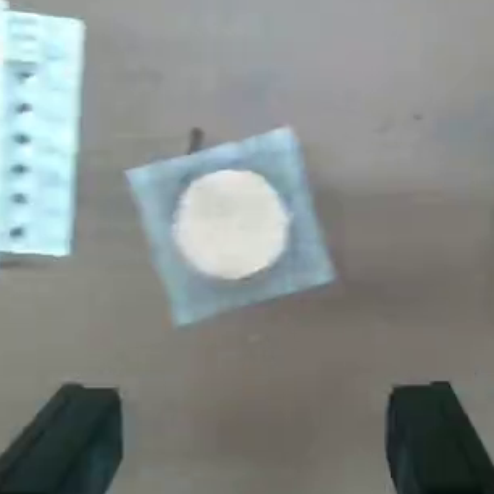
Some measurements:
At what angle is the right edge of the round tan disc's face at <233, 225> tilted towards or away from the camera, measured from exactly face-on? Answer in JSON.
{"direction": "towards", "degrees": 4}
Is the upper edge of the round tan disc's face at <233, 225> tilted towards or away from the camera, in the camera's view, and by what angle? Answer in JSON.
{"direction": "towards", "degrees": 13}
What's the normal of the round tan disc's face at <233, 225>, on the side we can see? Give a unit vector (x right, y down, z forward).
x=-0.05, y=0.26, z=-0.96
